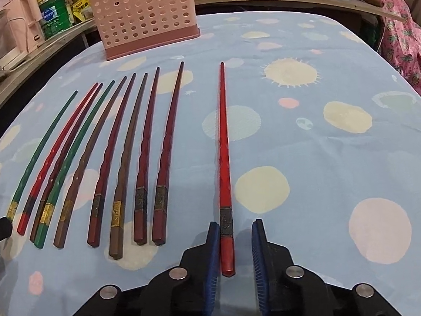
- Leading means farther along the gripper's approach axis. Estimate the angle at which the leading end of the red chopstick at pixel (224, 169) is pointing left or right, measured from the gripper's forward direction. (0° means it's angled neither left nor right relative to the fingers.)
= Left by 4 degrees.
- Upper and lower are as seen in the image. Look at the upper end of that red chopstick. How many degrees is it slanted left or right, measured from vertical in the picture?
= Left by 2 degrees.
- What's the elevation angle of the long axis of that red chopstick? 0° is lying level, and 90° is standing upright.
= 1 degree.
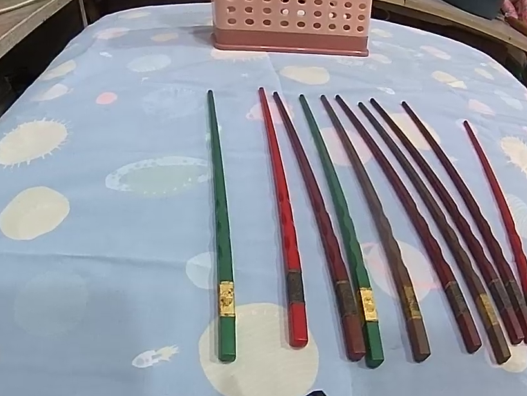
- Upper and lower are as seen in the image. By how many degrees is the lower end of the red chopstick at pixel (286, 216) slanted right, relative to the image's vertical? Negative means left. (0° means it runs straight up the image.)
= 9
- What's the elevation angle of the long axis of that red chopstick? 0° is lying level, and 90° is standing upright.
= 1 degree.
